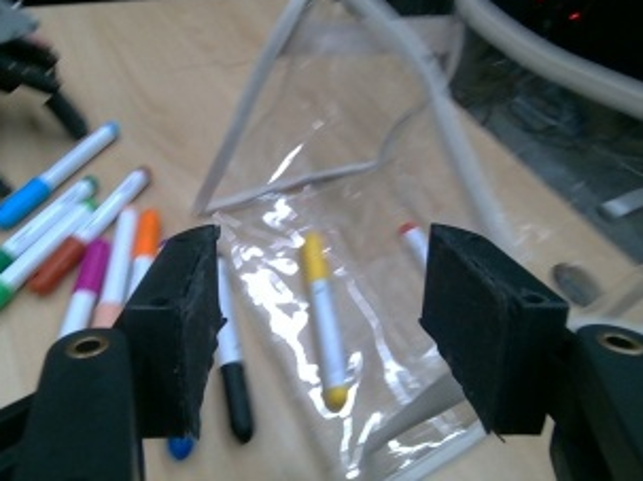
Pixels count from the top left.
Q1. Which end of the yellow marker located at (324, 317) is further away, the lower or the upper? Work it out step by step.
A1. Ends: upper (308, 232); lower (341, 409)
Axis, lower to upper (right, down, forward): x=-0.17, y=-0.83, z=0.53
Result: upper

